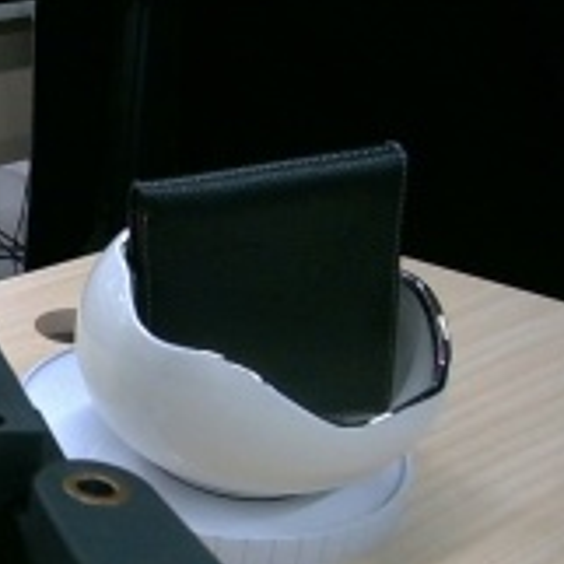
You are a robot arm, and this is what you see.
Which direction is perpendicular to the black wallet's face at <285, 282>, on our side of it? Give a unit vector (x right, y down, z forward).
x=0.46, y=0.26, z=-0.85
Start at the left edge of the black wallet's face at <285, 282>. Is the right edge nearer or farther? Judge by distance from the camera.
Farther
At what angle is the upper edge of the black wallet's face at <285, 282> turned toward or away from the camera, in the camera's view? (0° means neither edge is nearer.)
Toward by 17°
